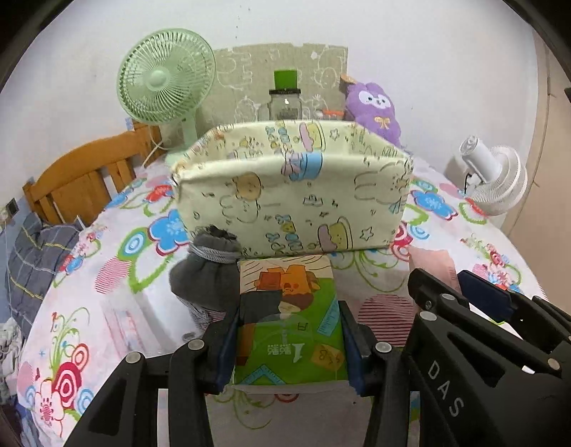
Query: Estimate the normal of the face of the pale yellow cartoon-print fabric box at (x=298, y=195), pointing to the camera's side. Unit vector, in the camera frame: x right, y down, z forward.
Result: x=0.09, y=0.61, z=-0.79
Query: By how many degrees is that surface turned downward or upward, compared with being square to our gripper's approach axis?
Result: 29° downward
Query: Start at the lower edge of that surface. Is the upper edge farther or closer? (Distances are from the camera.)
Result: closer
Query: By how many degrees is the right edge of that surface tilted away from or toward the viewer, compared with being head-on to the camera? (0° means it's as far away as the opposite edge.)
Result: 9° away from the viewer
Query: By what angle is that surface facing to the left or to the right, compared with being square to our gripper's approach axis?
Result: 6° to the right
